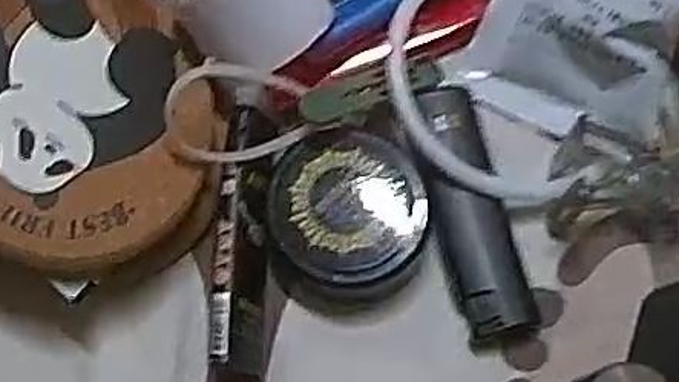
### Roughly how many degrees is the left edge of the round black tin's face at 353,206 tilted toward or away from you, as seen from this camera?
Away from me by 2°

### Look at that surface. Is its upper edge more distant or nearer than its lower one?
More distant

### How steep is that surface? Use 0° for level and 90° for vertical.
4°

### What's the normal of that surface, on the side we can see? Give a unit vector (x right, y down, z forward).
[-0.04, -0.35, -0.94]

